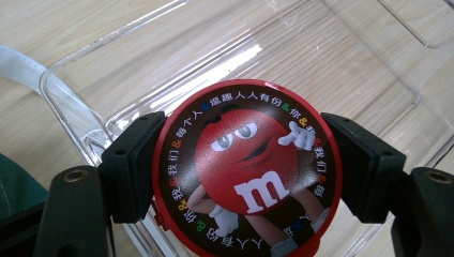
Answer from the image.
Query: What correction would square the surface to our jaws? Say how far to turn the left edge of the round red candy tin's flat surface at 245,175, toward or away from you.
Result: 0 degrees.
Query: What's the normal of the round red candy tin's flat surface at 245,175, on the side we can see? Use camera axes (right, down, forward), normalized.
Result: (-0.01, -0.23, -0.97)
